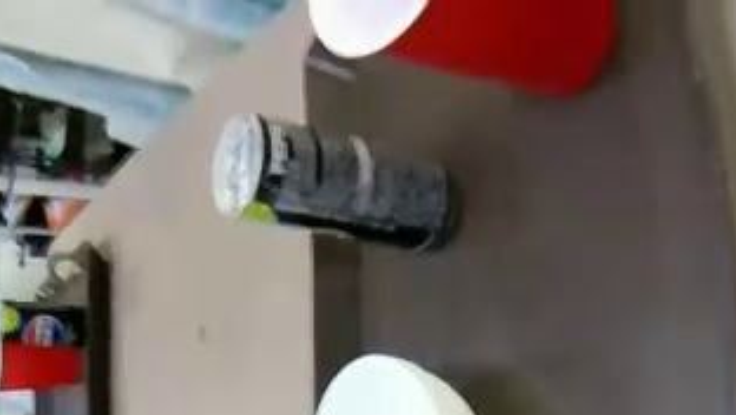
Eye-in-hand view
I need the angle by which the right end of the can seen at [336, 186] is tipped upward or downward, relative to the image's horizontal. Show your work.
Ends: right [458, 218]; left [213, 161]
Result: 13 degrees down
